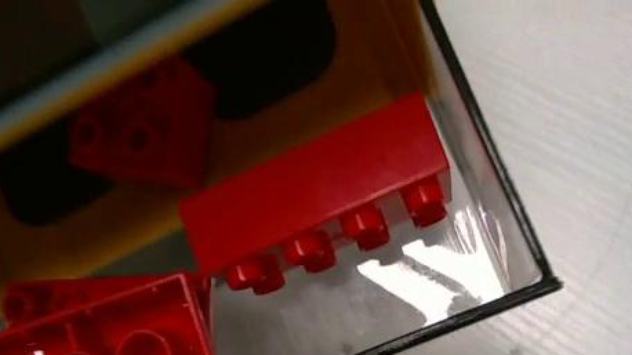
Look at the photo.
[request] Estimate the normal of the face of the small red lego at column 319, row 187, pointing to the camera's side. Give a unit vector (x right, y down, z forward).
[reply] x=-0.28, y=-0.28, z=-0.92
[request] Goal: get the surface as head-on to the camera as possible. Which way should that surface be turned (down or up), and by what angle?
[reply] turn it down by 16 degrees
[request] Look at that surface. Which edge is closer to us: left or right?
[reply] the right edge
